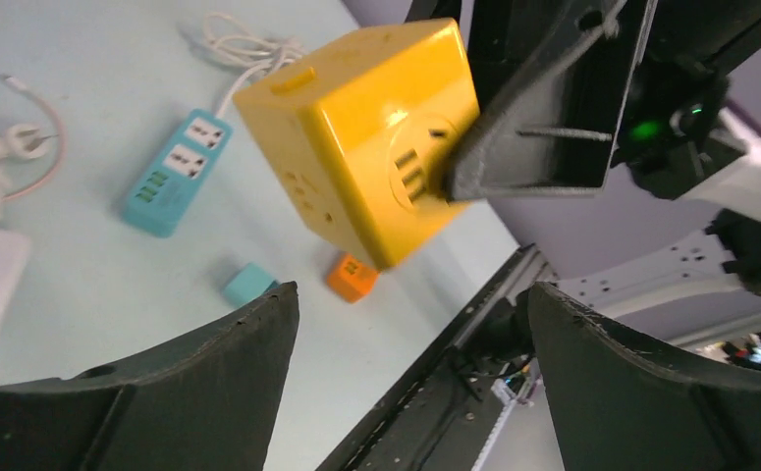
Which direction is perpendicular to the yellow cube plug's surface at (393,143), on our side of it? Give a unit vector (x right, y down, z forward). [0.54, 0.24, -0.81]
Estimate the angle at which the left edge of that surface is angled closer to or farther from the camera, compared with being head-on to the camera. closer to the camera by 34°
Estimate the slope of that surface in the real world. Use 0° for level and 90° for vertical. 42°
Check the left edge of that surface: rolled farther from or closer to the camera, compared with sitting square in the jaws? closer to the camera
